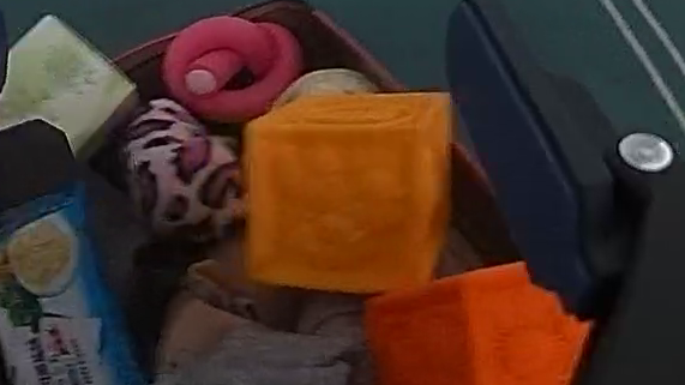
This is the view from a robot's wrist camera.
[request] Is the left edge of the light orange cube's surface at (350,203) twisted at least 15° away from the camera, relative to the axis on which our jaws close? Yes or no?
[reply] yes
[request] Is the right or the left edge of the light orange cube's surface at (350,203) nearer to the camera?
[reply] right
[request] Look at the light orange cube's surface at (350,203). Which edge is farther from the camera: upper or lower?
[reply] lower
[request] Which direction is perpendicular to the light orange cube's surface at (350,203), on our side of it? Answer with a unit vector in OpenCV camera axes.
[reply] (-0.27, 0.25, -0.93)
